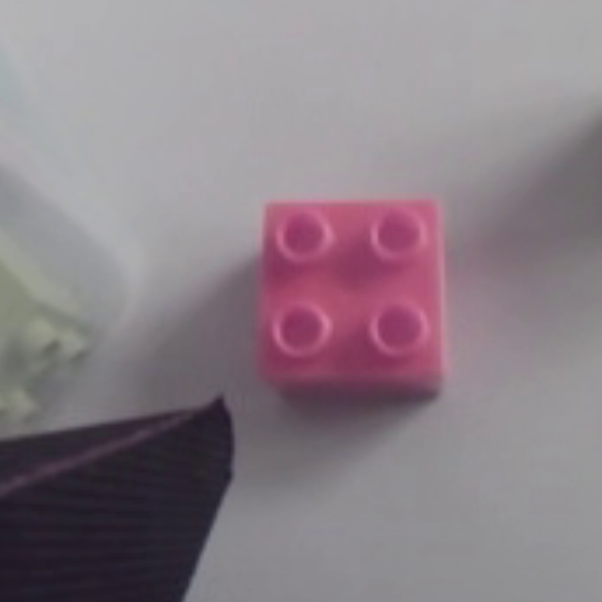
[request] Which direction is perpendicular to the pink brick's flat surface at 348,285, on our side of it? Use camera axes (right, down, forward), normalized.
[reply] (-0.10, -0.18, -0.98)
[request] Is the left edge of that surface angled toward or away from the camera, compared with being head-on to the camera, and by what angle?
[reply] away by 3 degrees
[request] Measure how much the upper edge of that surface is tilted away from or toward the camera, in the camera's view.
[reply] away by 12 degrees
